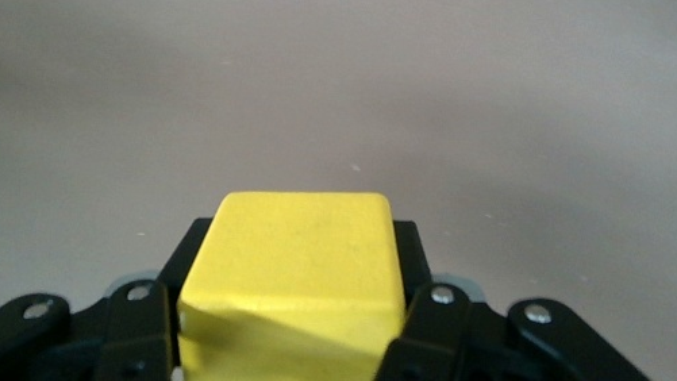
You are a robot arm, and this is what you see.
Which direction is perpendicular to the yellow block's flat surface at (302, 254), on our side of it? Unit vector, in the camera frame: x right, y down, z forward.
(0.05, -0.87, -0.49)
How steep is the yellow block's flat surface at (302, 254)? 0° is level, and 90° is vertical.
84 deg
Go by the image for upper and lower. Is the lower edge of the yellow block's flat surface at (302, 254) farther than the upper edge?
Nope
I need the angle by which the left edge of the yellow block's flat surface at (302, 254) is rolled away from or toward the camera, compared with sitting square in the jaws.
Toward the camera by 3 deg
